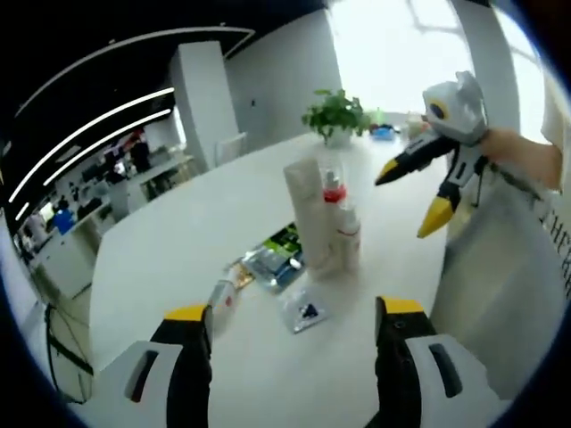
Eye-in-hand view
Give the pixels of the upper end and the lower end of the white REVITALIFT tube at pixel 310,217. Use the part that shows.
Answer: 299,159 and 320,275
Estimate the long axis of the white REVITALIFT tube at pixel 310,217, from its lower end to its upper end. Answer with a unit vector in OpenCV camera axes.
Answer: (-0.22, -0.84, -0.50)
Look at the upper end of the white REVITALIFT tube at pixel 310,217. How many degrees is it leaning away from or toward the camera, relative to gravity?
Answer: 0°
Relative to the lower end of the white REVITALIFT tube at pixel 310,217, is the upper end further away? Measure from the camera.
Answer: No
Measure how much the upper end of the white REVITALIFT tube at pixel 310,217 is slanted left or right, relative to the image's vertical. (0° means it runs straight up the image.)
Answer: 10° left
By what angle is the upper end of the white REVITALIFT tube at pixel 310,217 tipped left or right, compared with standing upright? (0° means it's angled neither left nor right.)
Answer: 2° left
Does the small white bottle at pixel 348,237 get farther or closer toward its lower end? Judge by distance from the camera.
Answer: Farther
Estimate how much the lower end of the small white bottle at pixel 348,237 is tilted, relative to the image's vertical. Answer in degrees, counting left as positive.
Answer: -1
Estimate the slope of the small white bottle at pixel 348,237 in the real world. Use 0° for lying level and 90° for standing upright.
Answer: 87°
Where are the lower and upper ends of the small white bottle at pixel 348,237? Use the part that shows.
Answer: 348,271 and 347,203
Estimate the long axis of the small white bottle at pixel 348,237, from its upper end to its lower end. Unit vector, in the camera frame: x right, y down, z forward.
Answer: (0.20, 0.86, 0.46)
